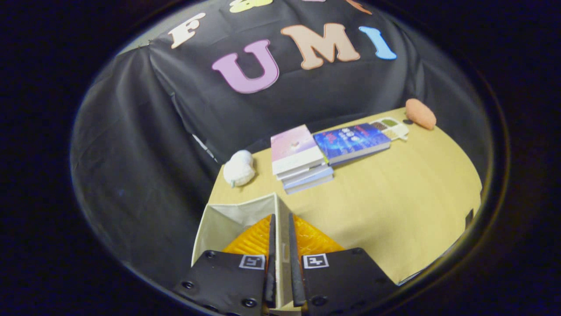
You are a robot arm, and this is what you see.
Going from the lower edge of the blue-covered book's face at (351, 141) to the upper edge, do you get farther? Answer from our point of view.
yes
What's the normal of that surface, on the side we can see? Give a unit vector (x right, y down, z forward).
(-0.25, -0.76, -0.60)
